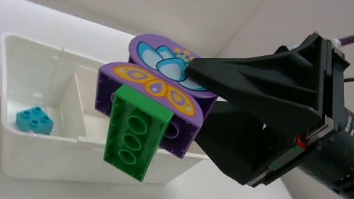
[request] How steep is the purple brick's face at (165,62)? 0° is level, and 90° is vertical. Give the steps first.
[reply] Normal (right, down, forward): (0.32, -0.65, -0.69)
Up: (0.58, -0.66, -0.48)
Result: 19 degrees
